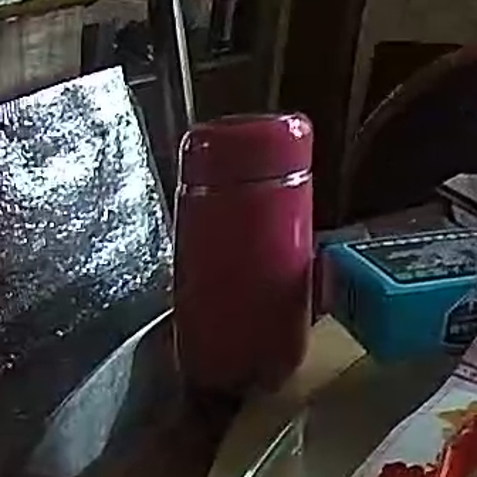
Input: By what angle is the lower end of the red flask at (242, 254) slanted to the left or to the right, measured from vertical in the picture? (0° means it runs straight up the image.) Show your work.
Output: Ends: lower (242, 397); upper (253, 114)
Result: left by 2 degrees
